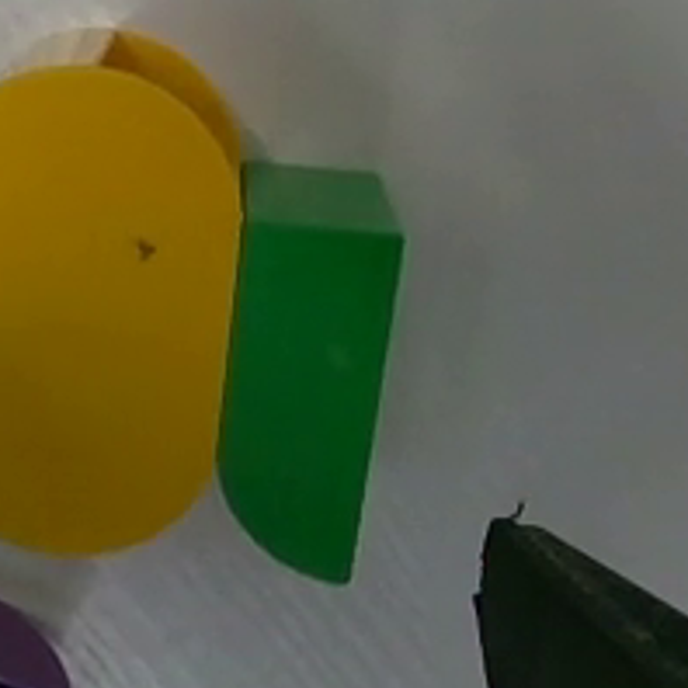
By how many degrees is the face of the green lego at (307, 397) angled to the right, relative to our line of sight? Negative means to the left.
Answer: 4
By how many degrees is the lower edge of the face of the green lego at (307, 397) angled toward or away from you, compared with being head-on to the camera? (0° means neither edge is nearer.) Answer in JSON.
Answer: {"direction": "away", "degrees": 22}
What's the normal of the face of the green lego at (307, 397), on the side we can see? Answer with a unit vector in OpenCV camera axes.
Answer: x=0.09, y=0.34, z=-0.94
